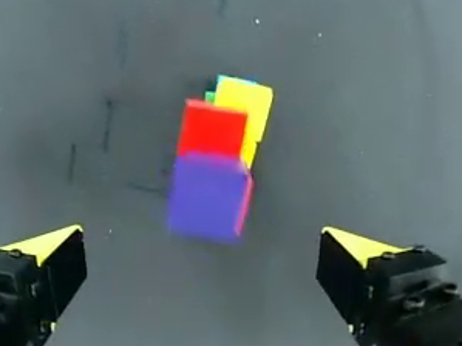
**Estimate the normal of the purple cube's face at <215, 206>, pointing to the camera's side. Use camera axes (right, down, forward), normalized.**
(-0.02, 0.28, -0.96)

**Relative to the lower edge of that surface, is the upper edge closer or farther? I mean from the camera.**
Closer.

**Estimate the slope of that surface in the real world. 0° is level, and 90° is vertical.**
4°.

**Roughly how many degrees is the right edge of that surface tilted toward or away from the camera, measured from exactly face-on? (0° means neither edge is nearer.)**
Toward by 4°.

